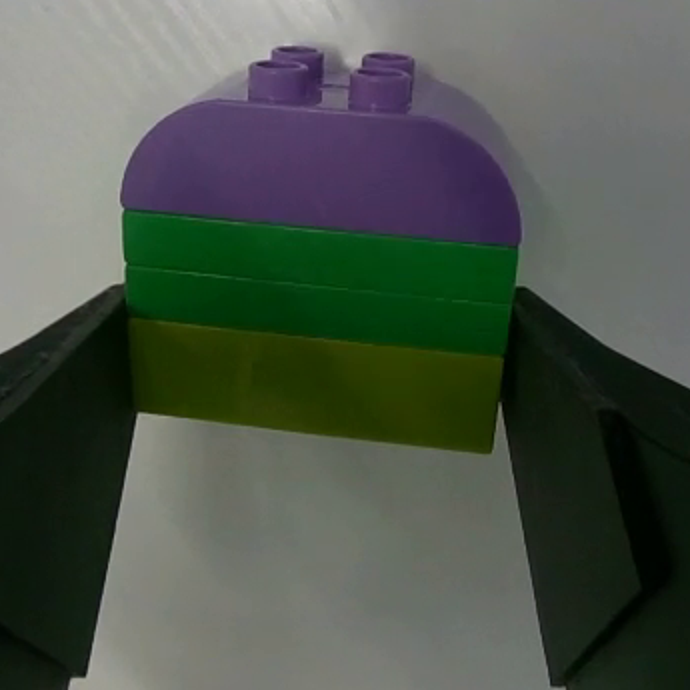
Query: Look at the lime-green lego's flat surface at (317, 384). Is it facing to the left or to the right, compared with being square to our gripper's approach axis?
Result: to the left
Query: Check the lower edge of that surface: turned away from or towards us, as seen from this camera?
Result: away from us
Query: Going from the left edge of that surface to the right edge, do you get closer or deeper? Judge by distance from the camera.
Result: closer
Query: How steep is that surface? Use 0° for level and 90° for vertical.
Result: 4 degrees
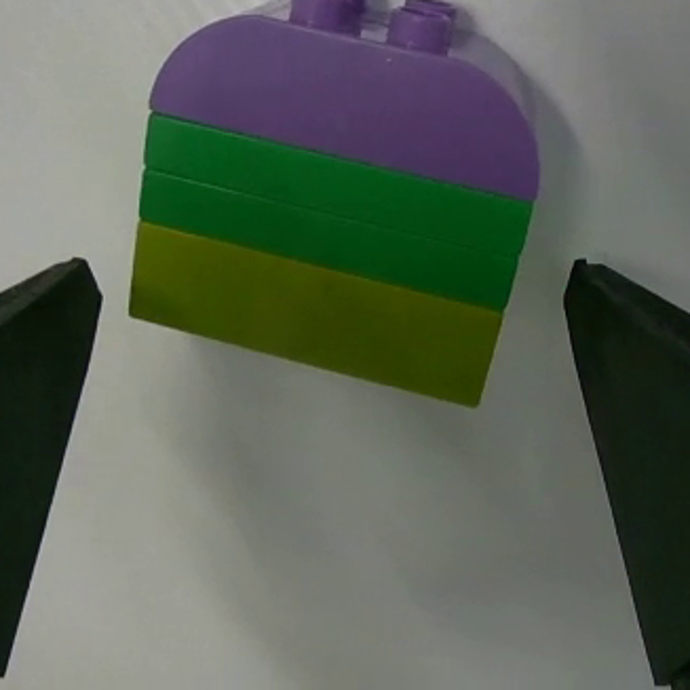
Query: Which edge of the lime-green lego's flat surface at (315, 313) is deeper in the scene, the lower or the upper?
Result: the lower edge
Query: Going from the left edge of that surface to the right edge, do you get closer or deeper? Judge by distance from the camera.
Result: closer
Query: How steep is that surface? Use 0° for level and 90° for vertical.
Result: 3 degrees
